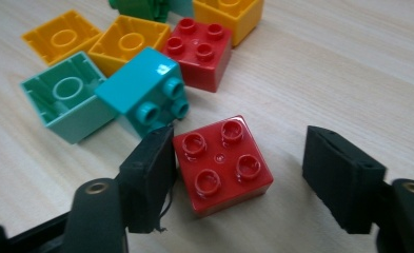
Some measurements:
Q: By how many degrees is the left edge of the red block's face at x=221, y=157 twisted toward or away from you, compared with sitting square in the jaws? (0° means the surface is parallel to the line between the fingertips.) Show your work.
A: Normal (right, down, forward): [-0.09, -0.49, -0.87]
Line between the fingertips: [1.00, 0.01, -0.05]
Result: 3° away
